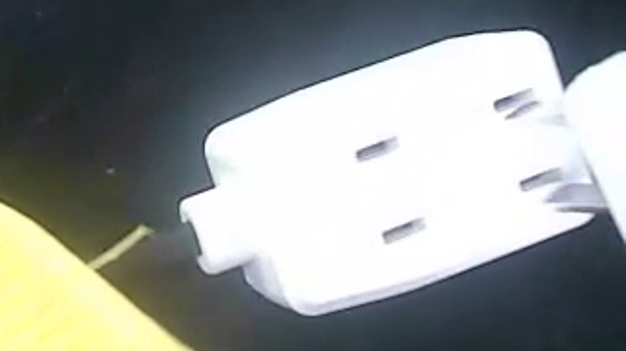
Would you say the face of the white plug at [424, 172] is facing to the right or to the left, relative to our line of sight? to the right
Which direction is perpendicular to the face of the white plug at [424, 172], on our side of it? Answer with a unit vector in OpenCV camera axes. x=0.34, y=0.05, z=-0.94
